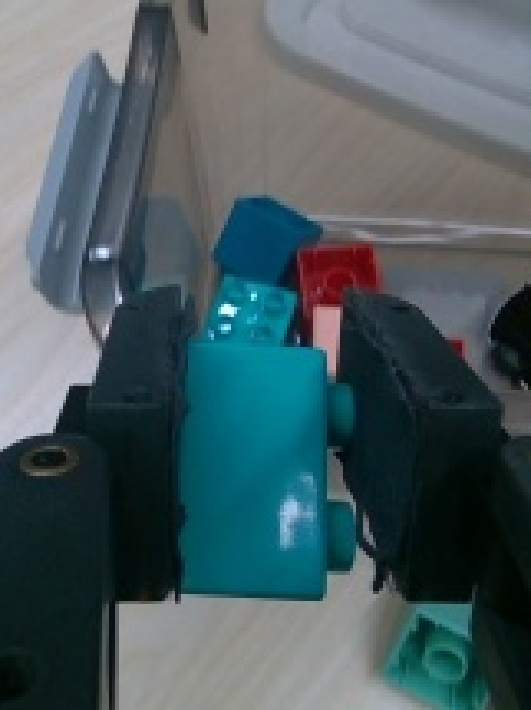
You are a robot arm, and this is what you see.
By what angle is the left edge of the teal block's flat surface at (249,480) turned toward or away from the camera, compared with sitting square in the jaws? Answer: away by 4°
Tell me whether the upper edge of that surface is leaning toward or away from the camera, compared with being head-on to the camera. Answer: away
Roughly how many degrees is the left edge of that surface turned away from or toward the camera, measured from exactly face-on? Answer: 0°
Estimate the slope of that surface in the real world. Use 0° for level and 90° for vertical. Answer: 6°
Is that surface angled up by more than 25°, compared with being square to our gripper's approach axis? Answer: yes
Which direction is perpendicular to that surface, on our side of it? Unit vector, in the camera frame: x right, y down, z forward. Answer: (0.02, -0.34, -0.94)
